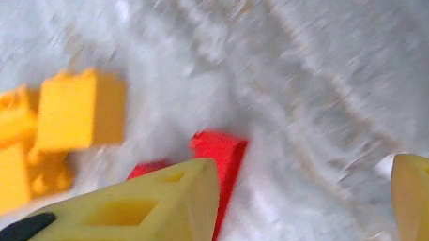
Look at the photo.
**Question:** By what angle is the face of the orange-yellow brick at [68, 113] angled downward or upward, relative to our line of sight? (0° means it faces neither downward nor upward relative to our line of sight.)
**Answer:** 5 degrees upward

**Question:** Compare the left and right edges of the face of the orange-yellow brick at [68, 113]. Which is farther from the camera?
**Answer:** the left edge

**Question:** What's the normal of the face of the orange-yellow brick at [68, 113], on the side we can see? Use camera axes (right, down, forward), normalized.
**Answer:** (-0.28, -0.03, -0.96)

